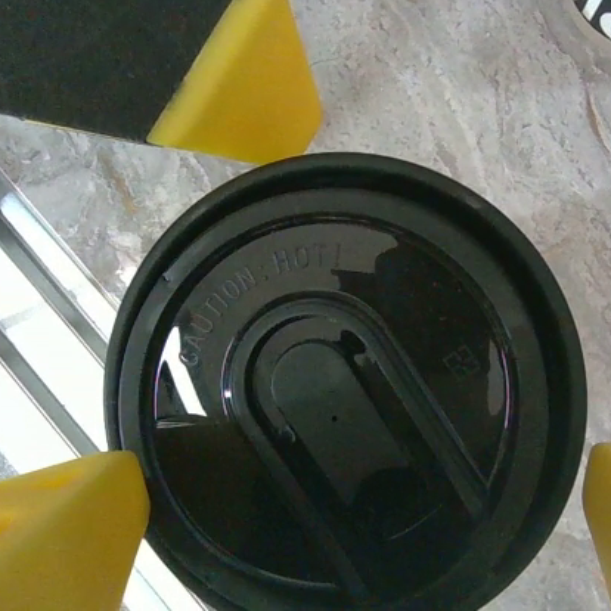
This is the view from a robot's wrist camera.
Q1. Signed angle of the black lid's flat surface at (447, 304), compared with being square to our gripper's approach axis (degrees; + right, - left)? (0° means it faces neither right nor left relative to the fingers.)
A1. -1

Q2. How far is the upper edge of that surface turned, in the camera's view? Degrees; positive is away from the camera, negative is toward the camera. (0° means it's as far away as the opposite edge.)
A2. 6

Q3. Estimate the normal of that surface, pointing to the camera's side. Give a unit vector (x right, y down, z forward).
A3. (-0.11, -0.09, -0.99)

